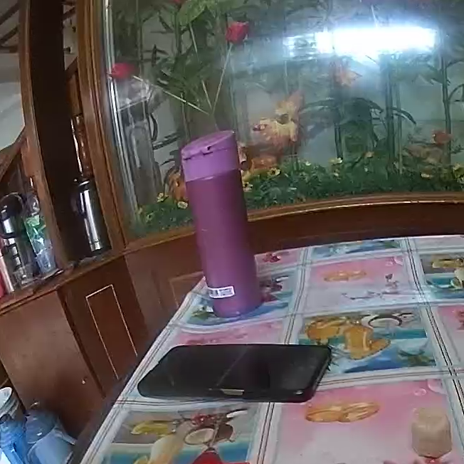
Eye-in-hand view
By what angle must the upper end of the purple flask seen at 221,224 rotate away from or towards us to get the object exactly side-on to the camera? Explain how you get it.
Ends: upper 208,134; lower 237,316
Axis, lower to upper (right, down, forward): x=-0.19, y=-0.97, z=-0.17
Result: turn it away from us by 9 degrees
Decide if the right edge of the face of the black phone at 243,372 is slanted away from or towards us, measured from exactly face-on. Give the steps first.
Normal (right, down, forward): x=-0.18, y=-0.96, z=-0.22
Result: towards us
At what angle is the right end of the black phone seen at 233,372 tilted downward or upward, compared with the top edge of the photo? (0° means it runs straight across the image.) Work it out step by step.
Ends: right 330,370; left 137,379
Result: upward by 2 degrees
